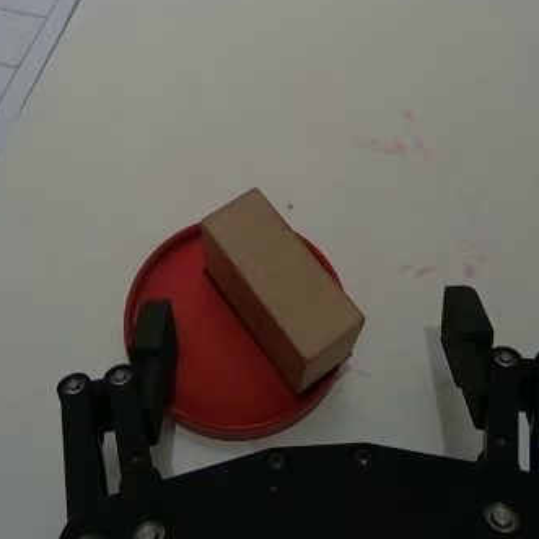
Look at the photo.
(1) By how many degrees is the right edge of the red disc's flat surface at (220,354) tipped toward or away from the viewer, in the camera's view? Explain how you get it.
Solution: Normal (right, down, forward): (0.07, -0.45, -0.89)
Result: 0°.
